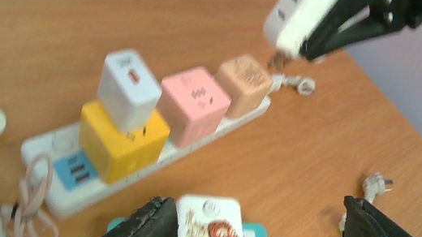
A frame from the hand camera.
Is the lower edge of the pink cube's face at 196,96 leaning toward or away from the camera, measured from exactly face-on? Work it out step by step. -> Normal (right, down, forward): (0.32, -0.57, -0.76)
Result: Toward the camera
